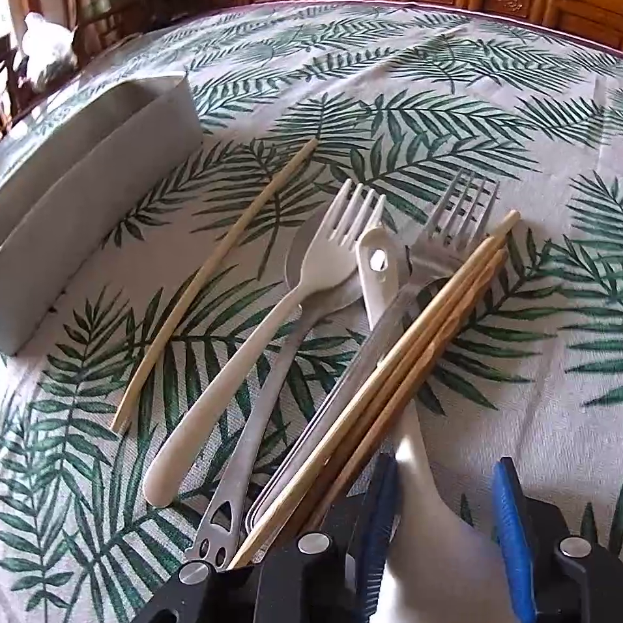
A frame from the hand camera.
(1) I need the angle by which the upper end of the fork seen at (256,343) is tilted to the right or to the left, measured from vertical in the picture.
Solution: right by 37°
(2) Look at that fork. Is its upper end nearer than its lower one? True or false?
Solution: false
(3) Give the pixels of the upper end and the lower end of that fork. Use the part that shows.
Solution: (384,198) and (150,503)
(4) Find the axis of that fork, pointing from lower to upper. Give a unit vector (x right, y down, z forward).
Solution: [0.58, -0.72, 0.38]
